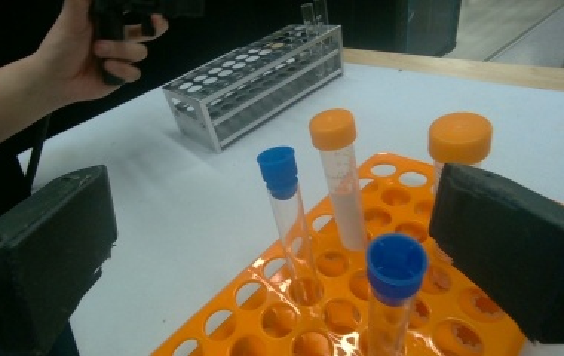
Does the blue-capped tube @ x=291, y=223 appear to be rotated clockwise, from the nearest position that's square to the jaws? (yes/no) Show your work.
Ends: lower x=311, y=304; upper x=272, y=147
Axis, upper to lower (right, down, forward): x=0.20, y=0.82, z=0.54
Fingers: x=-0.10, y=-0.31, z=0.95
Result: No.
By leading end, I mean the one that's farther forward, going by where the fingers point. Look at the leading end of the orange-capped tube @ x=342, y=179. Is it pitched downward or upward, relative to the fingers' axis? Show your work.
Ends: lower x=354, y=250; upper x=329, y=109
Axis, upper to lower (right, down, forward): x=0.24, y=0.77, z=0.59
Fingers: x=-0.10, y=-0.31, z=0.95
Result: Down.
